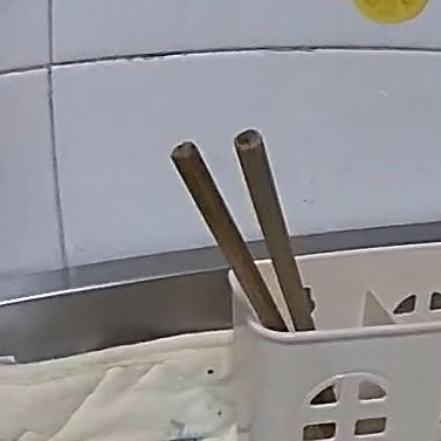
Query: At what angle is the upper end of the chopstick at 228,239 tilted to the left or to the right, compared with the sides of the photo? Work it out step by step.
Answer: Ends: upper 179,143; lower 279,335
Result: left by 27 degrees
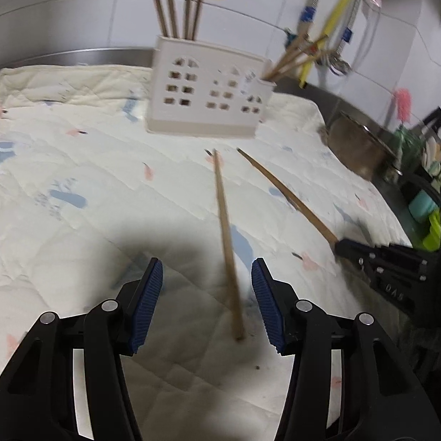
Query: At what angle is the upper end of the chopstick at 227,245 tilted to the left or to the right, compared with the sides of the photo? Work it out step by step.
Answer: Ends: upper 214,149; lower 239,340
Result: left by 8 degrees
